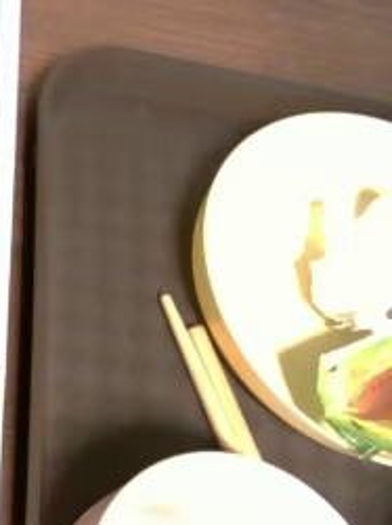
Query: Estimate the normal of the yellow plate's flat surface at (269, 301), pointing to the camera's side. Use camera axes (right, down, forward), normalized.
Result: (0.67, -0.38, -0.63)
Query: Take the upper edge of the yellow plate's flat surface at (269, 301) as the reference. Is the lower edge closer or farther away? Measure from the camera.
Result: Closer
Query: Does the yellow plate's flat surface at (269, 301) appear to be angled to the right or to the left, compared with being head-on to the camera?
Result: Right
